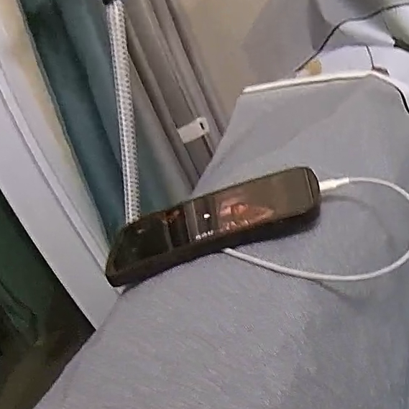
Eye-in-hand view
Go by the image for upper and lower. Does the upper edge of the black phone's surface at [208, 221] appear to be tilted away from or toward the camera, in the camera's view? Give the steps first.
Normal (right, down, forward): [-0.34, -0.83, -0.45]
Result: away
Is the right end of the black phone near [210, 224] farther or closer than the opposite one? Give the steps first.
Ends: right [321, 192]; left [102, 265]
Axis, left to right (right, down, forward): [0.94, -0.27, -0.20]
Result: closer
